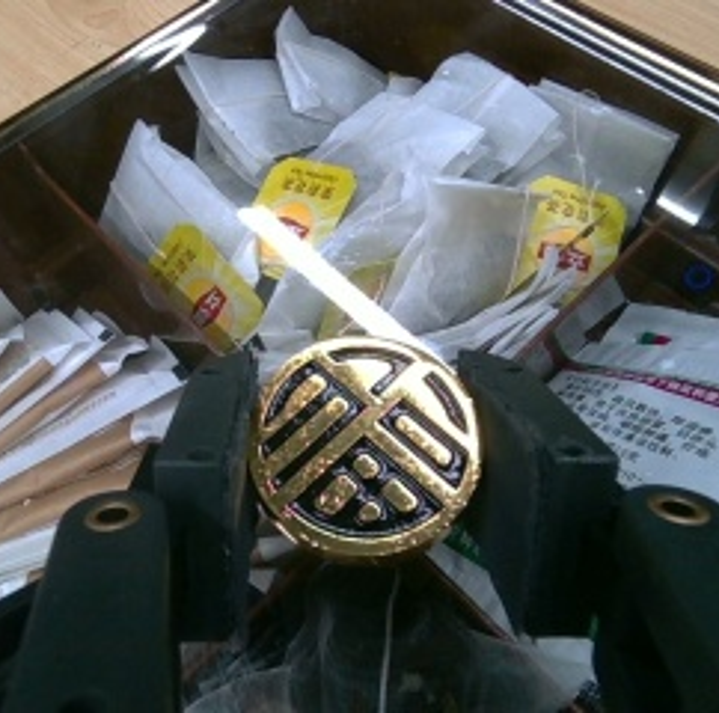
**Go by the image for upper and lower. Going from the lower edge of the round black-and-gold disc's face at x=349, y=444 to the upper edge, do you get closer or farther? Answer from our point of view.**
farther

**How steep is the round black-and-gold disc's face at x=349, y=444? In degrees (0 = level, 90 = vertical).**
5 deg

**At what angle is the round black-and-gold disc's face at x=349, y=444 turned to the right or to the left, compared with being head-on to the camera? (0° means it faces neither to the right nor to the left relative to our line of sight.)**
2 deg to the left

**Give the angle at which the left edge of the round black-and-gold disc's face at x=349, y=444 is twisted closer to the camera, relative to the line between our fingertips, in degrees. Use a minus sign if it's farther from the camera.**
-6

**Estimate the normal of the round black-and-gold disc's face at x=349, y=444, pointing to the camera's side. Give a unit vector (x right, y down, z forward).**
[-0.01, -0.40, -0.91]

